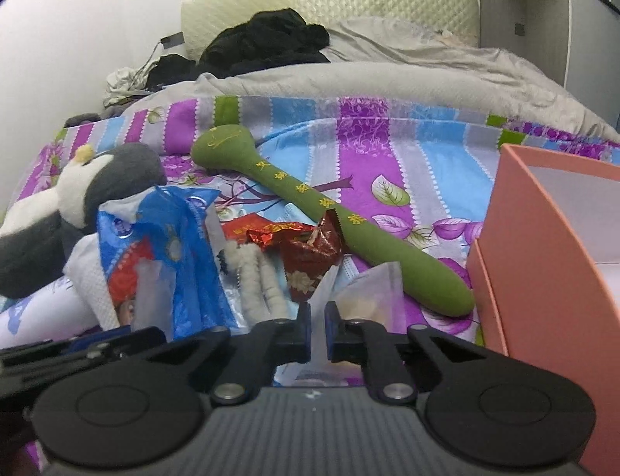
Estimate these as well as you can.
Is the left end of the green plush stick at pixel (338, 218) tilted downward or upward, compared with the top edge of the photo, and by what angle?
Upward by 34°
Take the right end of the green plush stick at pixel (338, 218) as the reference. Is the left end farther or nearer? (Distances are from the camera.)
Farther
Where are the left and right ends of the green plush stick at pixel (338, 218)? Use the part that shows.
(201, 131) and (470, 311)
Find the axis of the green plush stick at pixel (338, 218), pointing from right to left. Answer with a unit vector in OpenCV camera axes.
x=-0.64, y=-0.50, z=0.59
